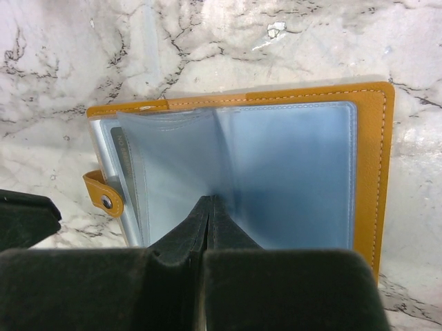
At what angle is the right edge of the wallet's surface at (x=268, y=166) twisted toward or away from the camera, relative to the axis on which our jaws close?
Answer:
Toward by 21 degrees.
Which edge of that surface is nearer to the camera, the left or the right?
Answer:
Right.
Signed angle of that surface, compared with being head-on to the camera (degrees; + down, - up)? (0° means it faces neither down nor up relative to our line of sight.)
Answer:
22
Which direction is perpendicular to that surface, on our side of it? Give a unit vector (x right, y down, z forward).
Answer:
(-0.36, 0.36, -0.86)
